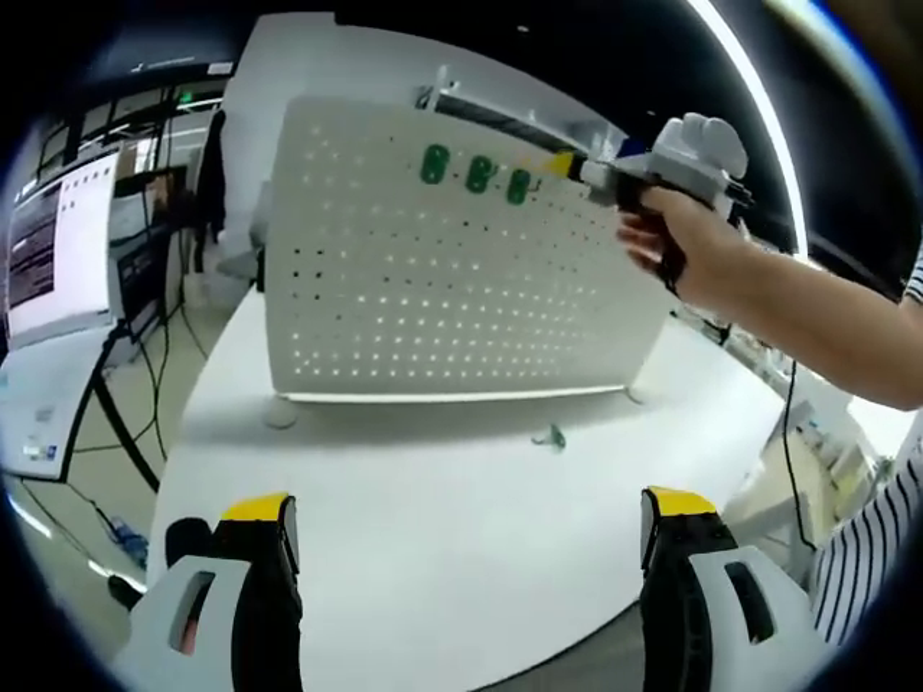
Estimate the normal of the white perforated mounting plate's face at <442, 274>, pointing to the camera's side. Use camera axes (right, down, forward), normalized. (0.32, 0.52, -0.79)
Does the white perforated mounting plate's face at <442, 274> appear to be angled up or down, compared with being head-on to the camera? down
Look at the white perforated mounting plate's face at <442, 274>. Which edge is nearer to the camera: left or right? left
